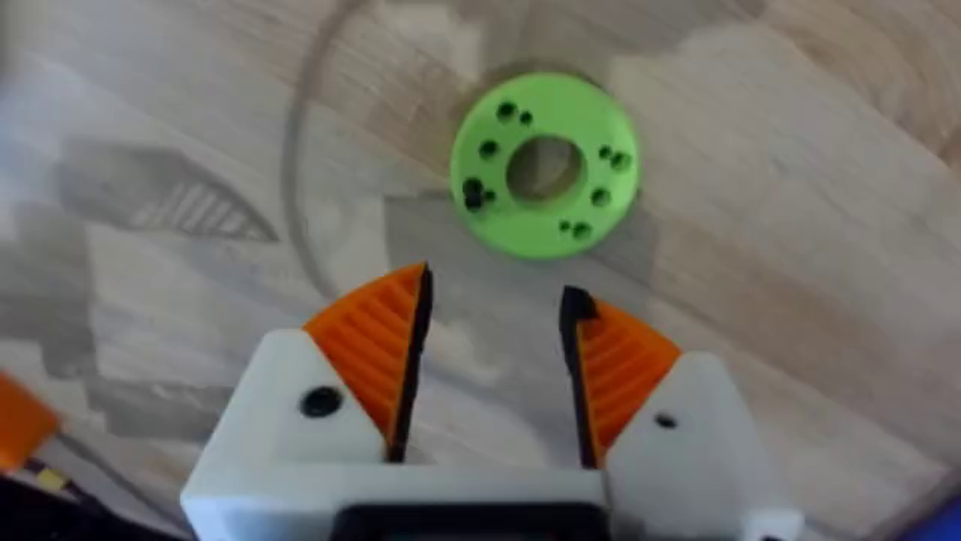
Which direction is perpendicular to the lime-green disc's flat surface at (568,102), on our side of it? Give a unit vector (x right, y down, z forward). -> (0.00, 0.44, -0.90)
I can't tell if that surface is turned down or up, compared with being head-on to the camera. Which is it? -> down
